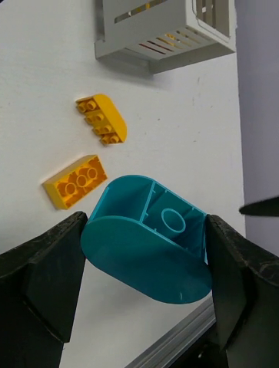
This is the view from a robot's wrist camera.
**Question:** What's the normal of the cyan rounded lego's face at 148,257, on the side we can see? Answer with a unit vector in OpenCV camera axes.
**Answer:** x=-0.18, y=0.54, z=-0.82

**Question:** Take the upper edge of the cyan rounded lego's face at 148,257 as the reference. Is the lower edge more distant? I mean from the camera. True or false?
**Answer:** True

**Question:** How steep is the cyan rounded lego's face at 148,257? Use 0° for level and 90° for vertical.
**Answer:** 64°

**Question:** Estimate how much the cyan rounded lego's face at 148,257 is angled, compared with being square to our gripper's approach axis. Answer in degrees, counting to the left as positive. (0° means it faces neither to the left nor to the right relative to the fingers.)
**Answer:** 7

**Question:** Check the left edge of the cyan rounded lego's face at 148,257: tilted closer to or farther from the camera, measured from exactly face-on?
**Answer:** Farther

